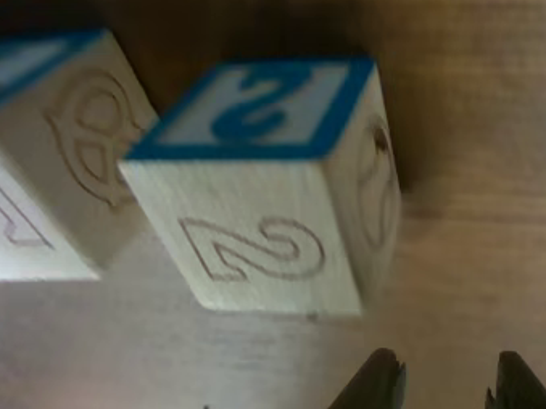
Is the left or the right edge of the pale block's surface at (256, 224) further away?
the left edge

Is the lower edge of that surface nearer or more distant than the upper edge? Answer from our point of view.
more distant

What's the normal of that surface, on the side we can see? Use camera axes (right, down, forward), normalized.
x=-0.36, y=0.60, z=-0.71

